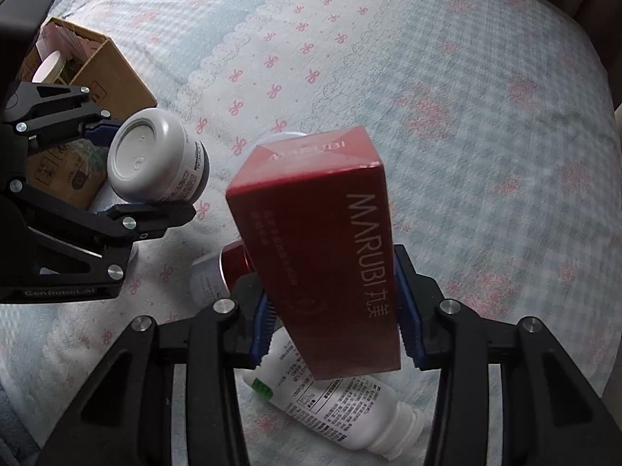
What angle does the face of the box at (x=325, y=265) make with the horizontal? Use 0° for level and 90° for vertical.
46 degrees
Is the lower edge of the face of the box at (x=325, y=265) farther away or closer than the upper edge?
farther away
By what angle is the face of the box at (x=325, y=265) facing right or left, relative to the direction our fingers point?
2 degrees right
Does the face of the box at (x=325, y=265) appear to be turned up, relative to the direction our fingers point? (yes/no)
no
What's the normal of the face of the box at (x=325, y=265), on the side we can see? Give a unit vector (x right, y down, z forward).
(-0.04, 0.56, -0.83)
